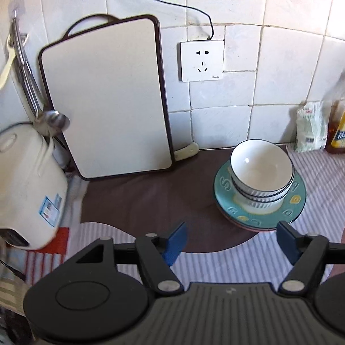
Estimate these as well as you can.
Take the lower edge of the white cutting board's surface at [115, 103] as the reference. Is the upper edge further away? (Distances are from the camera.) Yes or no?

no

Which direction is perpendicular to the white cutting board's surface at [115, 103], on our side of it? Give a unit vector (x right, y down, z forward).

(0.01, 0.66, -0.75)

